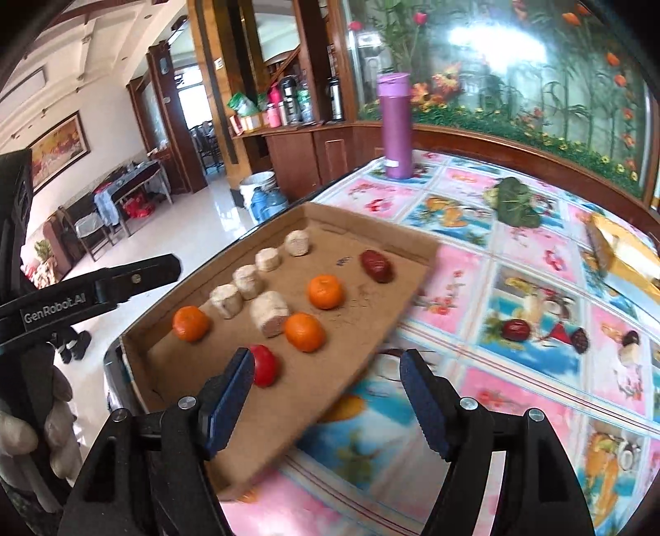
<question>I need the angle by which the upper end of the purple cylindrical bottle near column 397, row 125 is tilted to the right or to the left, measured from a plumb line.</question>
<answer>Left by 2°.</answer>
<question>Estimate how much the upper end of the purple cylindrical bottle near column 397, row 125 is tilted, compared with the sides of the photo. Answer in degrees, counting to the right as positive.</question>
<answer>-4</answer>
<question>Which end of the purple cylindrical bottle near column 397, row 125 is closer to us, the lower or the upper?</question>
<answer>Upper.</answer>
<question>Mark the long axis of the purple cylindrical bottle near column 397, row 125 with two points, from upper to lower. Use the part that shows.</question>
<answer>column 391, row 72 and column 400, row 179</answer>
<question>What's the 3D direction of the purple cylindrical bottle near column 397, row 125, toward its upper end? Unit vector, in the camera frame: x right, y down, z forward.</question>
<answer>x=-0.15, y=-0.76, z=-0.63</answer>
